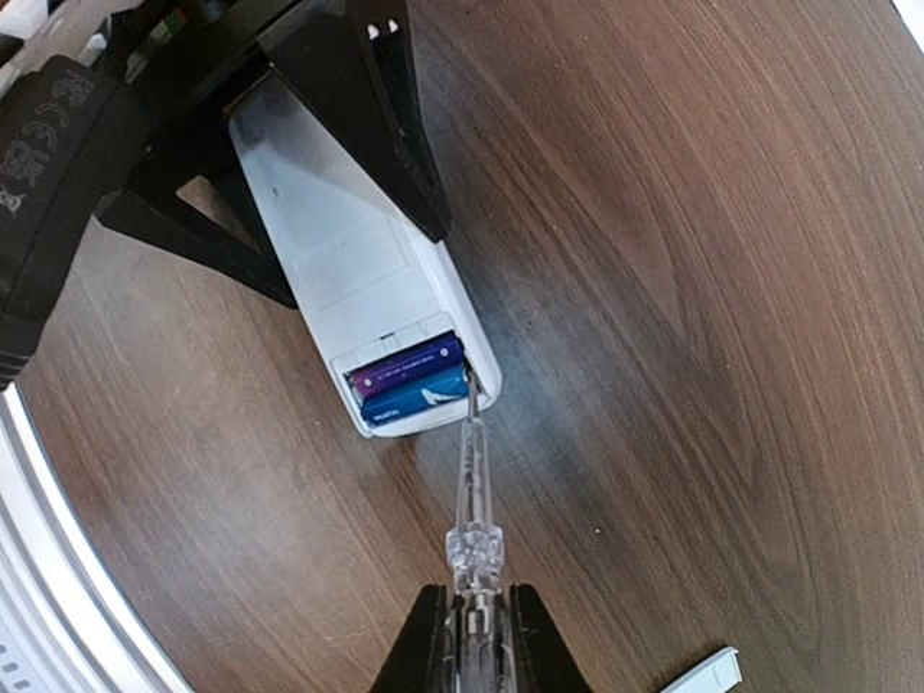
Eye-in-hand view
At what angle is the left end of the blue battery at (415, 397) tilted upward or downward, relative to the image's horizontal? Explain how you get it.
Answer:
Ends: left (362, 416); right (468, 379)
Result: downward by 19°
